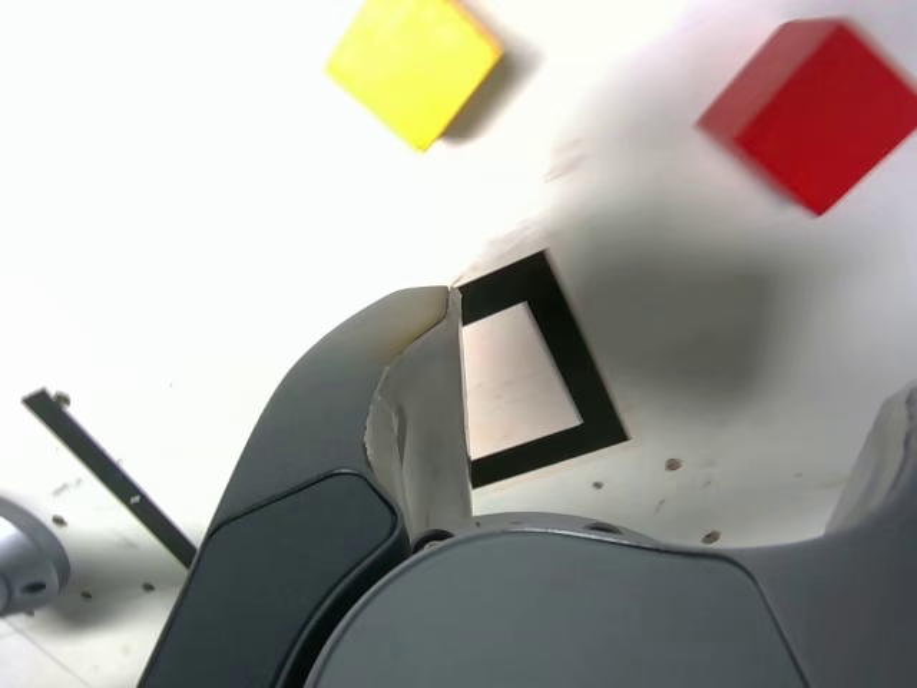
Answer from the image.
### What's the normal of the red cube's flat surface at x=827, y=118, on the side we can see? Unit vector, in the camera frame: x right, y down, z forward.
(-0.08, 0.44, -0.89)

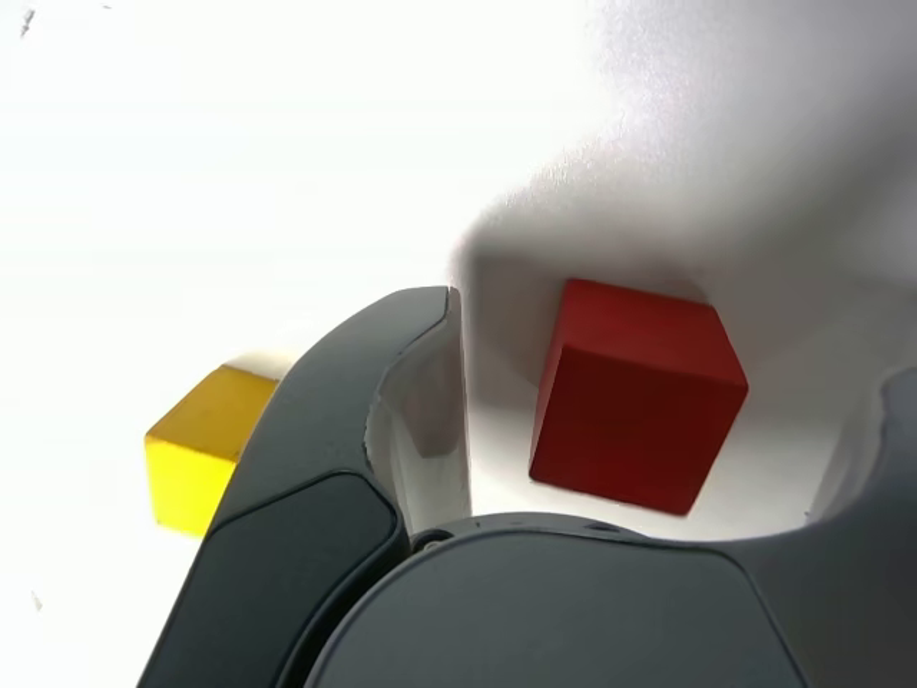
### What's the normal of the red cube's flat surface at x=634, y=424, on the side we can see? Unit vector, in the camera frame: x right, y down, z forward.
(-0.19, 0.46, -0.87)

